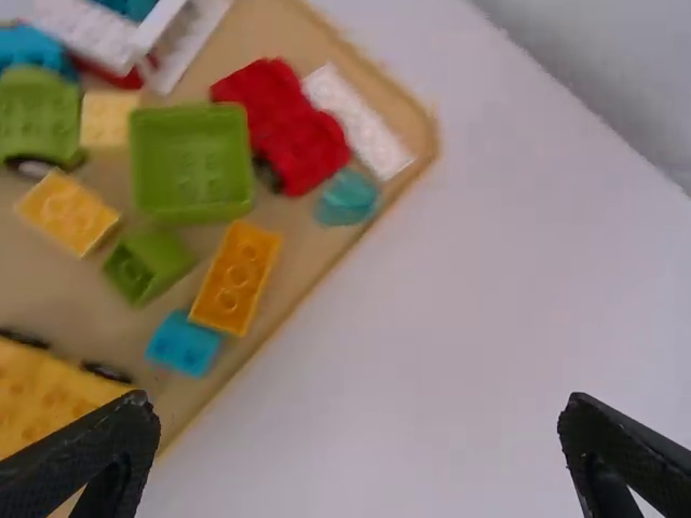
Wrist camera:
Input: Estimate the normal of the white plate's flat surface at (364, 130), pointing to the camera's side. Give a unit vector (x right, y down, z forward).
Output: (0.25, -0.31, -0.92)
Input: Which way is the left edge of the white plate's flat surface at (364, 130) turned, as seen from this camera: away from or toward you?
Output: toward
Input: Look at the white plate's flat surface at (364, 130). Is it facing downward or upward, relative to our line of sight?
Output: up
